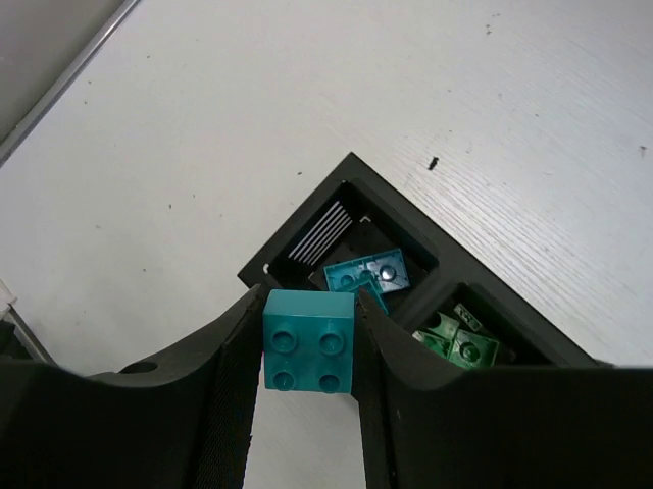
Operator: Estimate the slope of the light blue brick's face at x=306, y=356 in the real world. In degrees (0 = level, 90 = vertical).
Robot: 22 deg
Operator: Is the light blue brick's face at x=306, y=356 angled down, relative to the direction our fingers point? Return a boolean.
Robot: False
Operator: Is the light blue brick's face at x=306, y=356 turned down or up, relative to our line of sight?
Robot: Down
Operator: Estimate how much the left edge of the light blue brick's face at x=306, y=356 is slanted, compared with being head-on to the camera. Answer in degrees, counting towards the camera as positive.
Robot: -3
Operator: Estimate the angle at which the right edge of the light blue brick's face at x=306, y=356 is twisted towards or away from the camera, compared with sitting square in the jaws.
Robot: 0 deg
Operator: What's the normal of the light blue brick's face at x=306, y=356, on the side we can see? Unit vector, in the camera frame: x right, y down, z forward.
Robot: [0.00, 0.19, -0.98]
